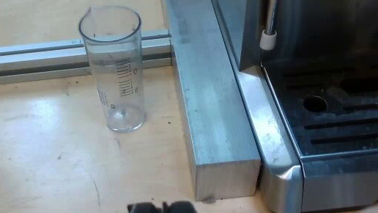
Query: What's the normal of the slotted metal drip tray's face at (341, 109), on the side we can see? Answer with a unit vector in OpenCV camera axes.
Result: x=0.01, y=-0.71, z=-0.70
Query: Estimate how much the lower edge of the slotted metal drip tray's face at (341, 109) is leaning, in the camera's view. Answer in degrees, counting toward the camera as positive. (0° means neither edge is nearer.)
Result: 46
